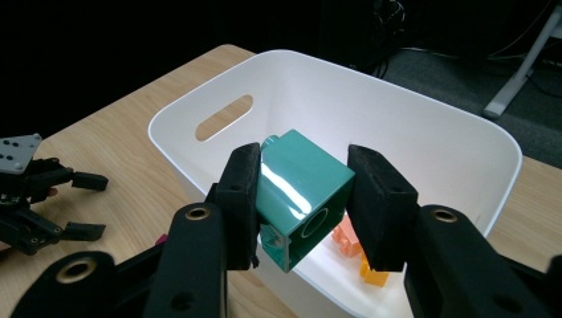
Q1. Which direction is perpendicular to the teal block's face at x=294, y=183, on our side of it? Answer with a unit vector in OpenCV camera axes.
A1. x=-0.06, y=-0.64, z=-0.77

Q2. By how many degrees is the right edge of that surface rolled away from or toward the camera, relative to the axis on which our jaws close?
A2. Toward the camera by 4°.

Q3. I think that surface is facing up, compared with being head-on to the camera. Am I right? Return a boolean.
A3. True

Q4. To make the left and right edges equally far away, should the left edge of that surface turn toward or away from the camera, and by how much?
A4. Turn it toward the camera by 2°.

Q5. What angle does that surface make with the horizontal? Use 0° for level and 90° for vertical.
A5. 3°.

